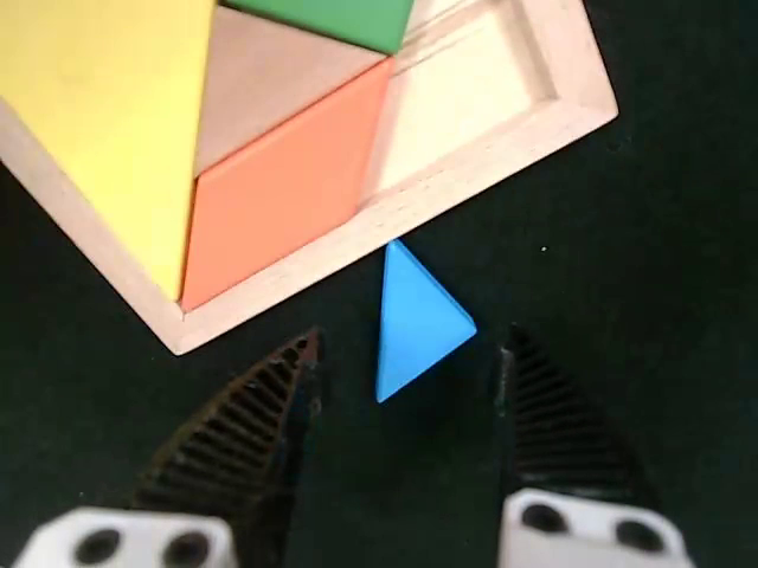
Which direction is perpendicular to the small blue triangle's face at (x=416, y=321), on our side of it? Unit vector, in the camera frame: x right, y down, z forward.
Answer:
[0.04, 0.42, -0.91]
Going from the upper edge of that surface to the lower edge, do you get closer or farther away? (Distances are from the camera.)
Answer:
farther away
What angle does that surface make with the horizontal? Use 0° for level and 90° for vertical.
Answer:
2 degrees
